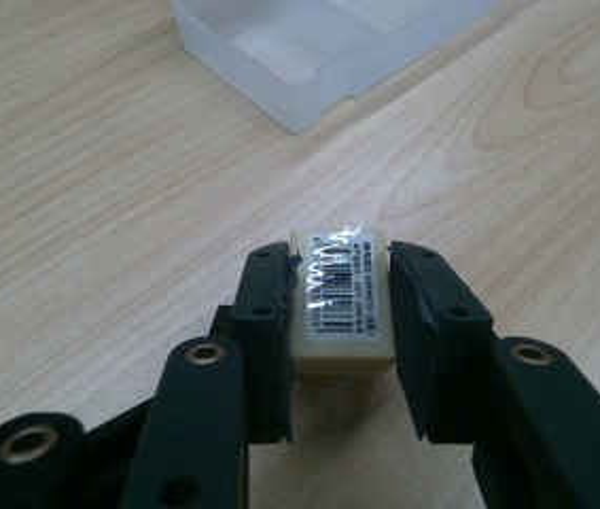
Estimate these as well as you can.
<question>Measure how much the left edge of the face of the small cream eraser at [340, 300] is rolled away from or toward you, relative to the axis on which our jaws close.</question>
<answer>toward me by 1°</answer>
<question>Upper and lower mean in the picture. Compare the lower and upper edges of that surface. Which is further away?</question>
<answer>the upper edge</answer>
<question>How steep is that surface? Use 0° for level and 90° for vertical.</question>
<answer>4°</answer>
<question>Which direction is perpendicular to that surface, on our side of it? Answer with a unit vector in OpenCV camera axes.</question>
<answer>(0.03, -0.55, -0.83)</answer>
